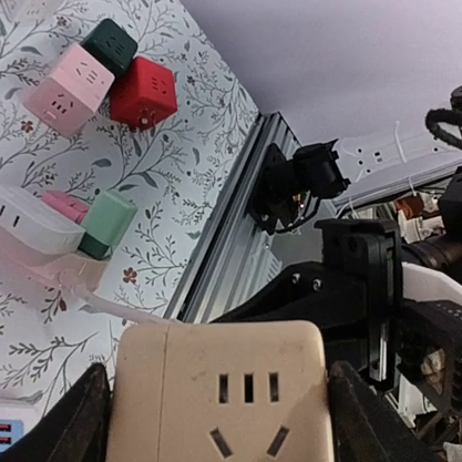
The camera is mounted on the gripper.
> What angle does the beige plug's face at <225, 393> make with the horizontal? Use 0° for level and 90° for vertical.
50 degrees
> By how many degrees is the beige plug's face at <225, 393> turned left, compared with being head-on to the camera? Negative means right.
-1
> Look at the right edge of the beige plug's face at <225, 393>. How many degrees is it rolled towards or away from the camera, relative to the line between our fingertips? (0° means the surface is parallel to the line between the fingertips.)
0 degrees
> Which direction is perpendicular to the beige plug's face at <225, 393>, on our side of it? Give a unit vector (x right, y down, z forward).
(0.03, -0.51, -0.86)
